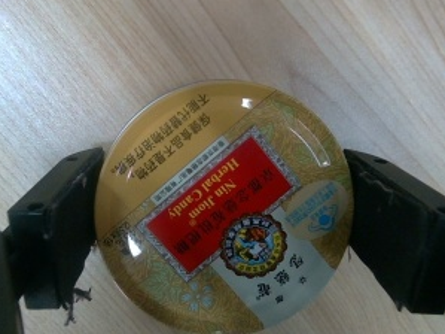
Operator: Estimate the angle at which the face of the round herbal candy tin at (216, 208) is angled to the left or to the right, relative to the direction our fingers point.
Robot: 2° to the right
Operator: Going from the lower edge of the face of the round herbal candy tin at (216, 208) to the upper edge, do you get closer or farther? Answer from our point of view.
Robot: closer
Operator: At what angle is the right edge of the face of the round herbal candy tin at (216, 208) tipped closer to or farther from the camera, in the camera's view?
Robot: 8° farther from the camera
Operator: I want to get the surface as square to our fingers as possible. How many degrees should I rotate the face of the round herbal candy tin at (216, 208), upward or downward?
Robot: turn it 11° downward
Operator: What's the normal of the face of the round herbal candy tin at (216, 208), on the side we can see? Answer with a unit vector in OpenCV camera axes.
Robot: [0.15, 0.15, -0.98]
